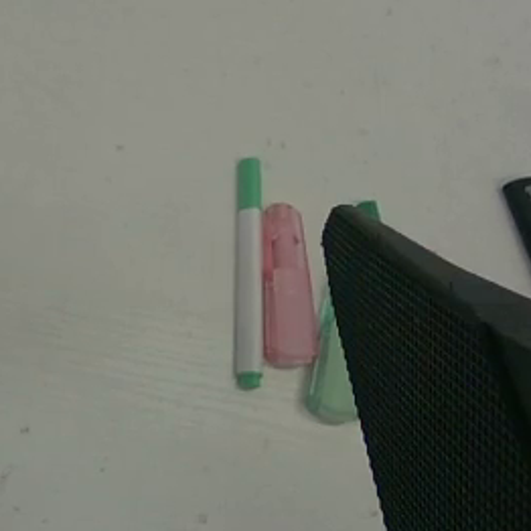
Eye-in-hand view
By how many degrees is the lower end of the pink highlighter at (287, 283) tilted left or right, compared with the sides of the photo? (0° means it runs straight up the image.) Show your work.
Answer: Ends: lower (291, 365); upper (282, 203)
Result: 3° right
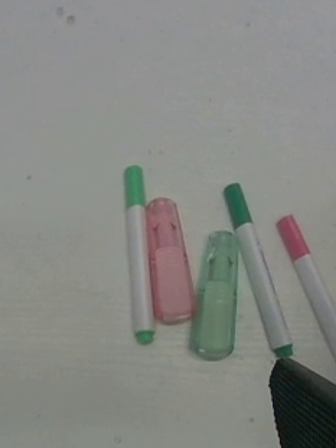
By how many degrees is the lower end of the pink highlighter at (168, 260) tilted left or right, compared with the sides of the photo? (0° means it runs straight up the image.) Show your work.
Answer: Ends: lower (176, 322); upper (160, 197)
Result: 8° right
